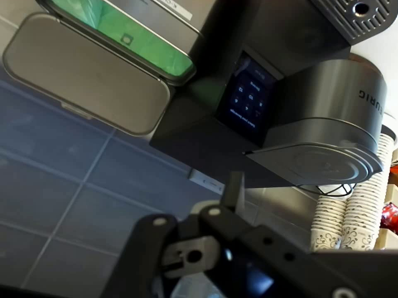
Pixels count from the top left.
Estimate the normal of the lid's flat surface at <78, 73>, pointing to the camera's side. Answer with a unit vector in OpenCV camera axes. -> x=0.20, y=0.21, z=-0.96
